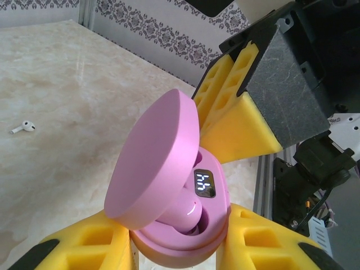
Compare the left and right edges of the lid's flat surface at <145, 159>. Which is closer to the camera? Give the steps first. Normal (right, down, forward): (-0.75, -0.53, -0.40)
Result: right
